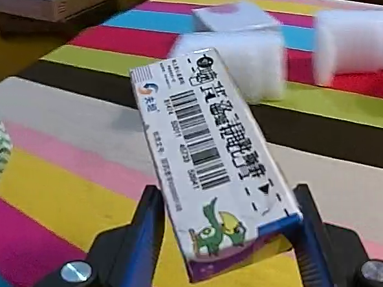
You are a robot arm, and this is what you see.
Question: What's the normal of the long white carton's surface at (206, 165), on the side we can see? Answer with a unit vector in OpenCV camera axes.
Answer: (-0.15, -0.58, -0.80)

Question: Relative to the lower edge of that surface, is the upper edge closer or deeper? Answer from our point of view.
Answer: deeper

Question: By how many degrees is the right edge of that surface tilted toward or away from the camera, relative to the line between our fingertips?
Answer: toward by 5°

